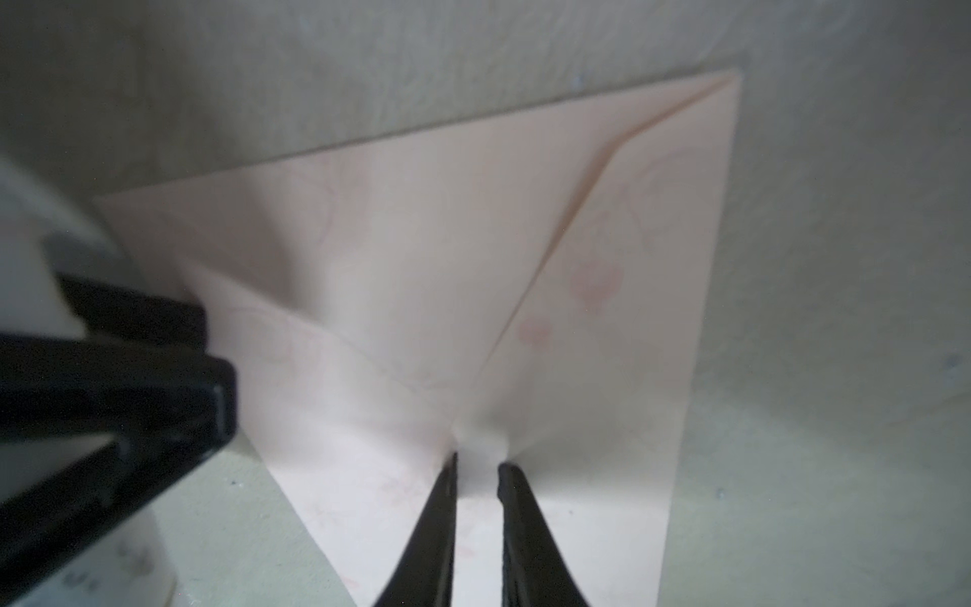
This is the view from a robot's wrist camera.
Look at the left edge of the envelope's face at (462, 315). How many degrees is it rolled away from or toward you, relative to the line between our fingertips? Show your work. Normal (right, down, forward): (-0.04, 0.50, -0.86)
Line between the fingertips: (1.00, 0.00, 0.03)
Result: Away from me by 4°.
